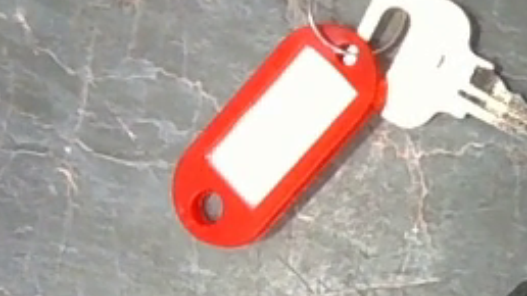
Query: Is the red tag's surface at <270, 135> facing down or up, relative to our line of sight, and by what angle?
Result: up by 5°
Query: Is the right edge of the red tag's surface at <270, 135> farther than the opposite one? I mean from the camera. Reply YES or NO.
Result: NO
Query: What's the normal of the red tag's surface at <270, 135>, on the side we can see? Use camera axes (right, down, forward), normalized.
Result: (-0.48, -0.07, -0.87)
